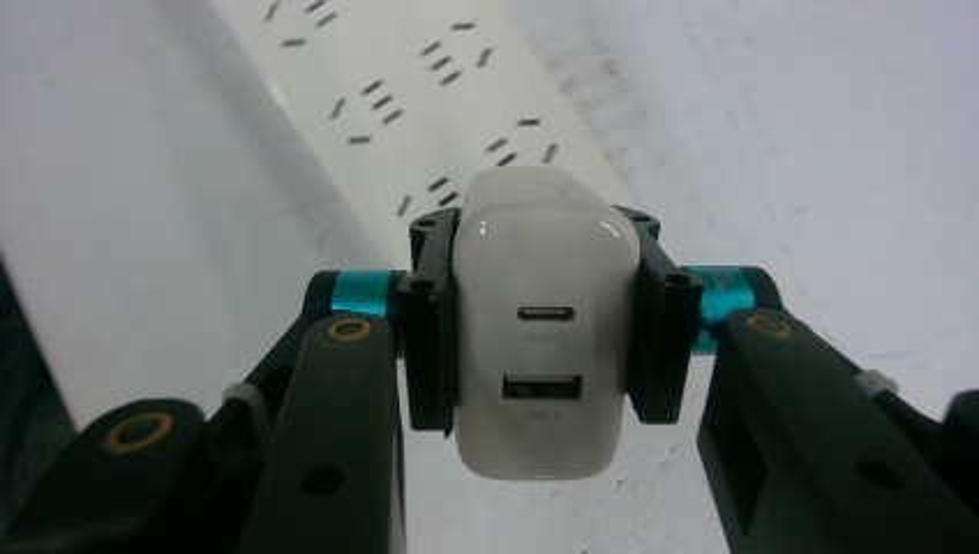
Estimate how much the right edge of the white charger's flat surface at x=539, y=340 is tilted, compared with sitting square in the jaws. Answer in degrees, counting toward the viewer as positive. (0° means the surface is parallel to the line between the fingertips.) 1
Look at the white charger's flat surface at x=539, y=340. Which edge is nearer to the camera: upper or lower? the upper edge
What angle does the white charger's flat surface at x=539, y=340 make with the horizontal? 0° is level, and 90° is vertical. 17 deg
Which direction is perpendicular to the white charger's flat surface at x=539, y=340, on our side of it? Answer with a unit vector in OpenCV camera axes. x=-0.01, y=0.29, z=-0.96
